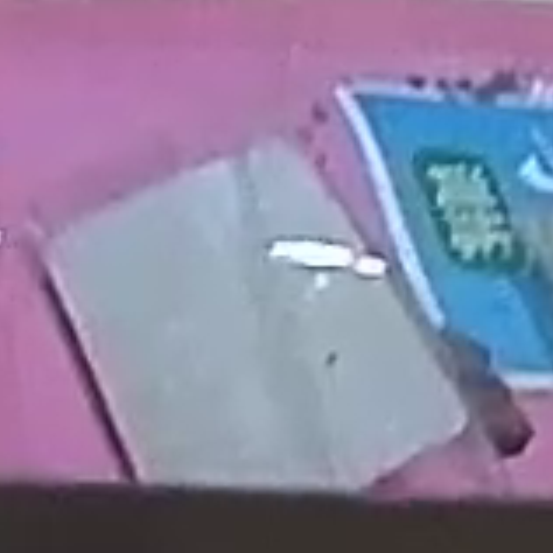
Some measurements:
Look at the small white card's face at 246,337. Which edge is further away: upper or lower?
Upper.
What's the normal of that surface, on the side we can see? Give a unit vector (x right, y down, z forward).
[-0.31, -0.68, -0.66]
